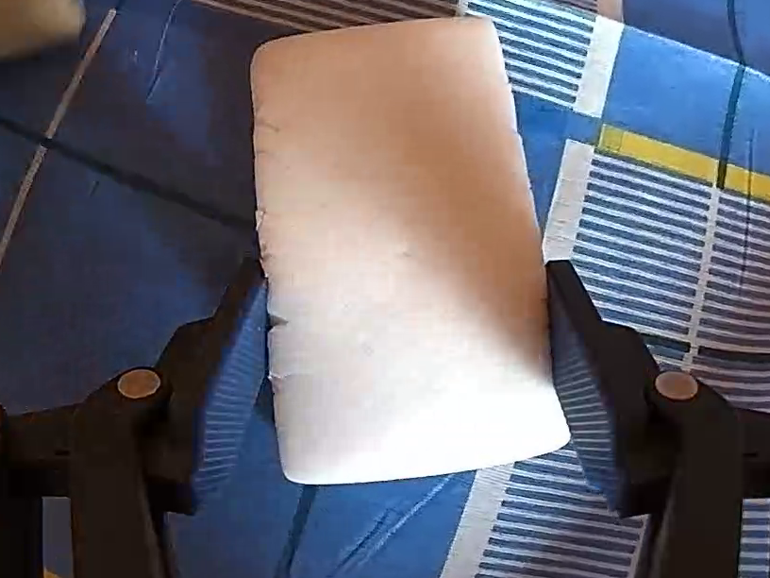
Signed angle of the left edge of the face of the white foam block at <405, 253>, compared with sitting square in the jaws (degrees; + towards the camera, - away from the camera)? 0
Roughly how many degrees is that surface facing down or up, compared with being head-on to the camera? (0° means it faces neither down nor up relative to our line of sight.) 12 deg up
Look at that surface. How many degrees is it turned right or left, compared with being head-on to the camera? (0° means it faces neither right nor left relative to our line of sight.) 0 deg
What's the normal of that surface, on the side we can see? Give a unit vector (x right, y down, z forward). x=-0.03, y=-0.14, z=-0.99
